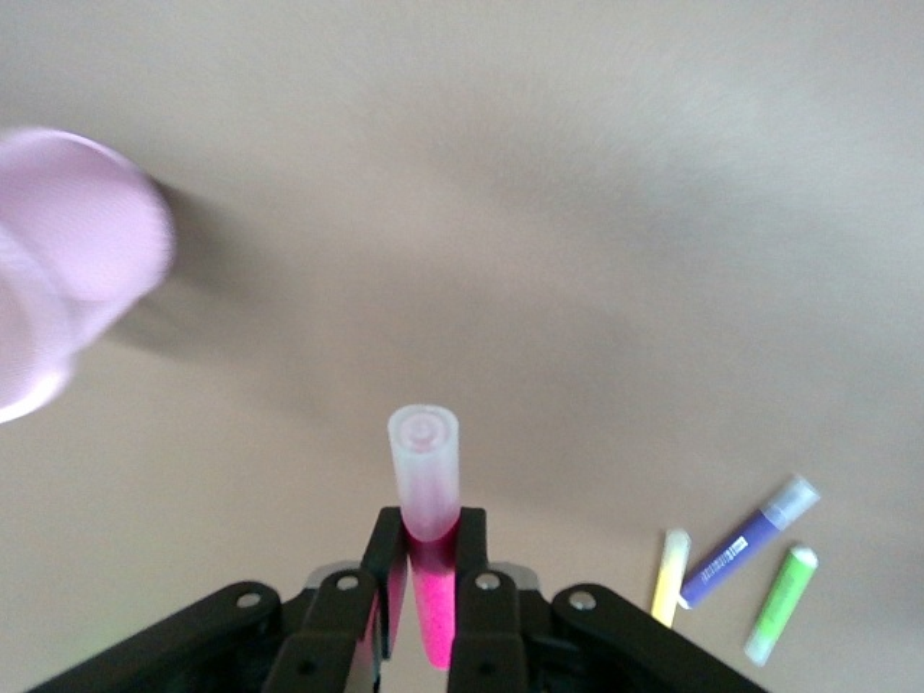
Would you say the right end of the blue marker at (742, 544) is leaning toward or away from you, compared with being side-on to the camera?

toward

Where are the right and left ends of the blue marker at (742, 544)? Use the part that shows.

(811, 486) and (675, 600)

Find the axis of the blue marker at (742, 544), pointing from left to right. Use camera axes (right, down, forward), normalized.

(0.54, -0.75, -0.38)

